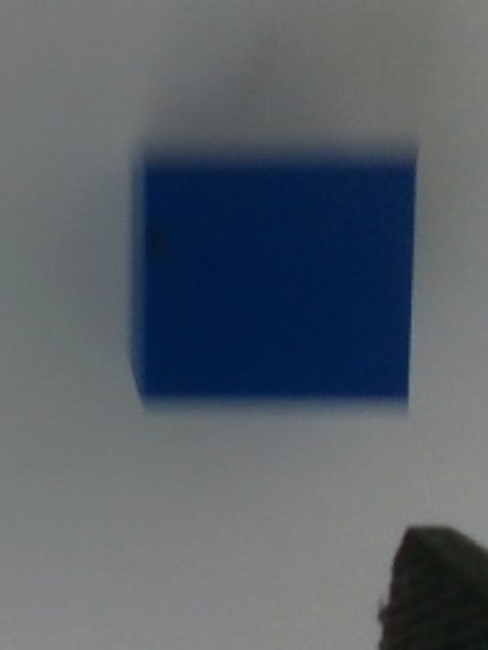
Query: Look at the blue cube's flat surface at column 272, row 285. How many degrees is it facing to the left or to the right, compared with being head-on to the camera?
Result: 7 degrees right
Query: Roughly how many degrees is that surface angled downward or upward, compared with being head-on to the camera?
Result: 3 degrees down
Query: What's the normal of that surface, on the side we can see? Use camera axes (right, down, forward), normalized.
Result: [0.10, 0.08, -0.99]
